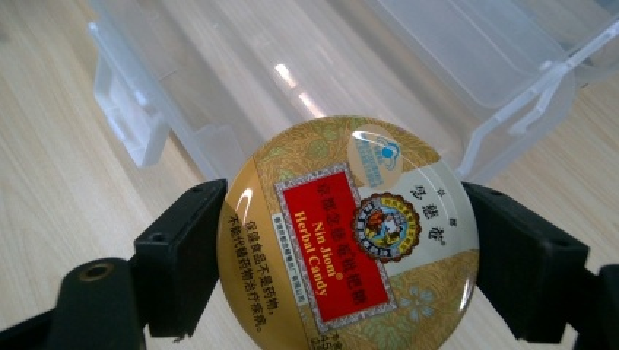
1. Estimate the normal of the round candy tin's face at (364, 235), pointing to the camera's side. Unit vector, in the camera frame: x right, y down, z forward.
(-0.02, -0.16, -0.99)
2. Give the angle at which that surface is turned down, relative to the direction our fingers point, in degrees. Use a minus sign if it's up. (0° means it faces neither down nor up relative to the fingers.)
-27
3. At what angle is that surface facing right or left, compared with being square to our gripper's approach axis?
left by 2°
